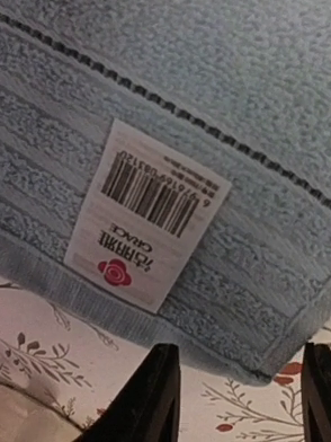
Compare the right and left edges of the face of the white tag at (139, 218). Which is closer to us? The right edge.
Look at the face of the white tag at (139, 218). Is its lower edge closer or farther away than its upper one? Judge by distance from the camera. Farther away.
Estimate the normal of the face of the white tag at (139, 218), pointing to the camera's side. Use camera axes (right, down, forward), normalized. (-0.28, 0.47, -0.84)
